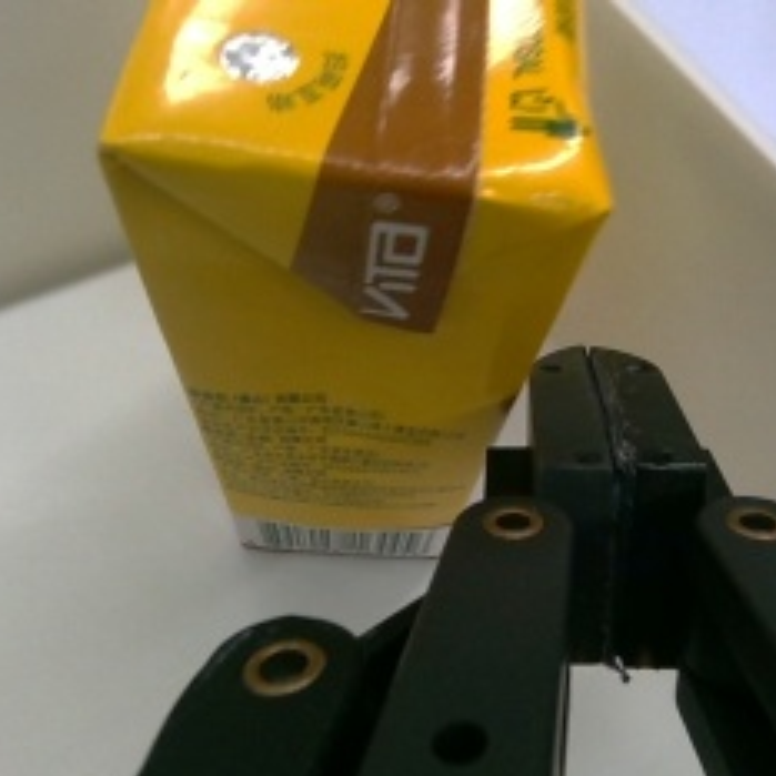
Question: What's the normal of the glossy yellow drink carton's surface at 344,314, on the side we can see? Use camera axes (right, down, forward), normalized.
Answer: x=-0.07, y=0.88, z=-0.48

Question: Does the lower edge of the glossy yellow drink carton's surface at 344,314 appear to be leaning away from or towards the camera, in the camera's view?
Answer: away

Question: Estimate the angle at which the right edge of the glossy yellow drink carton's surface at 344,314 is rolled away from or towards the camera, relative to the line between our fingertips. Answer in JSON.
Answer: {"direction": "away", "degrees": 1}

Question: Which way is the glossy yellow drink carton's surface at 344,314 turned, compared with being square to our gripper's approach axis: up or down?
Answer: down

